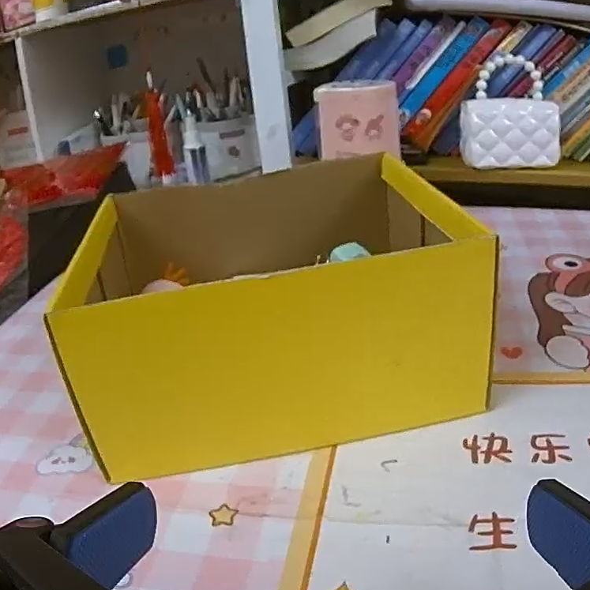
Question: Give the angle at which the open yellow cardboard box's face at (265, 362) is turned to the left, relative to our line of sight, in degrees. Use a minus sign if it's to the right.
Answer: -9

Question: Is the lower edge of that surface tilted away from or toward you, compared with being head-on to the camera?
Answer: Away from me

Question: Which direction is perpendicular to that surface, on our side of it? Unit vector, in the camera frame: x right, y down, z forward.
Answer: x=0.17, y=0.44, z=-0.88

